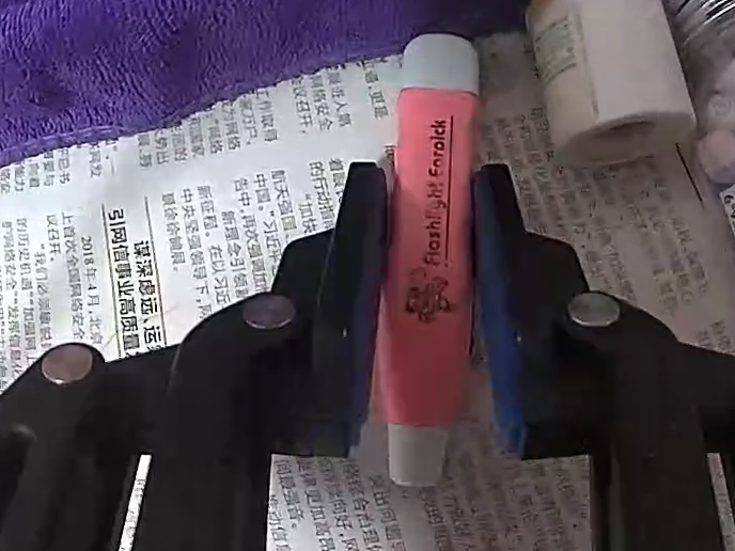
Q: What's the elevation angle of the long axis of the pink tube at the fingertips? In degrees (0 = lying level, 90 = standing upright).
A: 1 degree.
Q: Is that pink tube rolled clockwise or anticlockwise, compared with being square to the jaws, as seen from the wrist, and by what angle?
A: 6 degrees clockwise.
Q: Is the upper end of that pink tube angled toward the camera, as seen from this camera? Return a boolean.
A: False
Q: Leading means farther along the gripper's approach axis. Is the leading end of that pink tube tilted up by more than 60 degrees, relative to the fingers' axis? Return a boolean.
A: False
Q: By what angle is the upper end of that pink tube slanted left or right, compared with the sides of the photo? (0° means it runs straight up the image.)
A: 4 degrees right.
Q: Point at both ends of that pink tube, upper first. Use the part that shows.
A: (x=446, y=35) and (x=412, y=486)
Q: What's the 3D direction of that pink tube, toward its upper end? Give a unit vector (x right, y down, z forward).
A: x=0.10, y=-0.99, z=0.11
